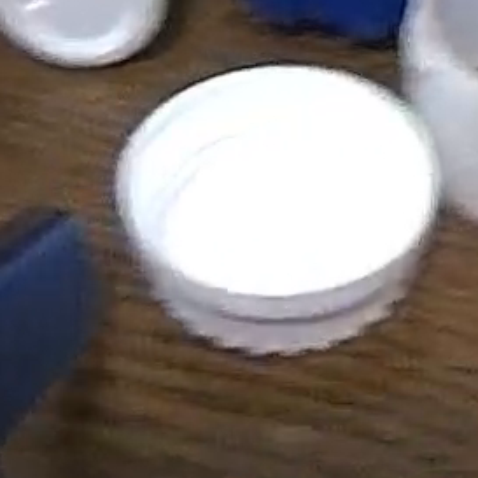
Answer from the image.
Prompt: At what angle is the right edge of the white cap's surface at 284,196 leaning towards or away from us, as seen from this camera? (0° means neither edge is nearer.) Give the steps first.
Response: Normal (right, down, forward): [-0.11, -0.58, -0.81]
Result: 6° towards.

